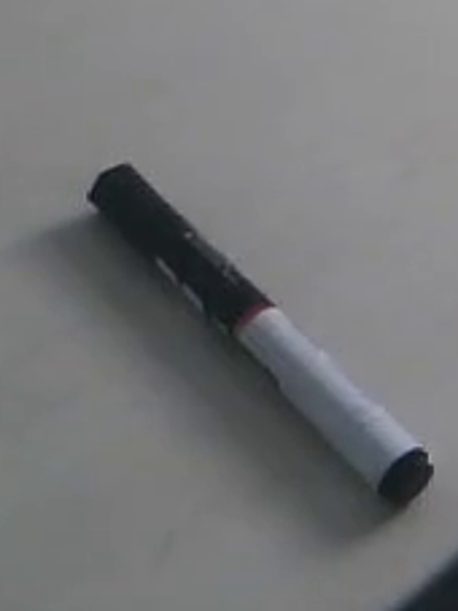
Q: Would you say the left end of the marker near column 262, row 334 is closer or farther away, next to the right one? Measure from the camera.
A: farther away
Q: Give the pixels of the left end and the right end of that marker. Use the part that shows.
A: column 98, row 175 and column 421, row 489
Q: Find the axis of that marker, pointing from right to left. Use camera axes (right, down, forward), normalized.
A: [-0.59, -0.60, 0.55]
